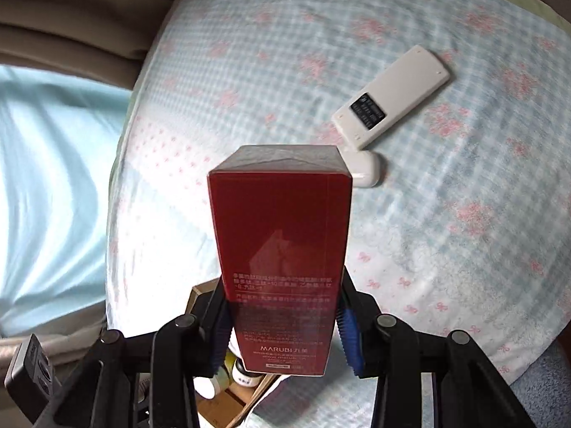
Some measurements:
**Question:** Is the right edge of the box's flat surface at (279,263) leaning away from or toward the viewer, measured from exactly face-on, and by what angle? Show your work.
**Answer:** Normal (right, down, forward): x=-0.08, y=0.42, z=-0.91
Result: Toward the viewer by 7°

